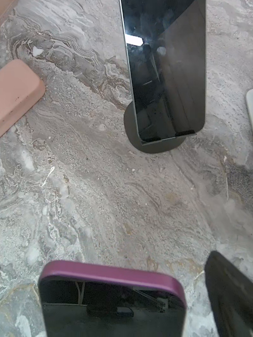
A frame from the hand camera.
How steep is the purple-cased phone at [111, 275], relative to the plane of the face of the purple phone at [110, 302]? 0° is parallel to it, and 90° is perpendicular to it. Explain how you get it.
Ends: right [184, 285]; left [41, 265]
Axis, left to right (right, down, forward): (1.00, 0.05, -0.04)
Other normal: (-0.06, 0.45, -0.89)
Result: 0°

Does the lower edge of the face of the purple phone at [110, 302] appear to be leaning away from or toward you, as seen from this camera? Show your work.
Normal (right, down, forward): (-0.06, 0.45, -0.89)
Result: Away from me

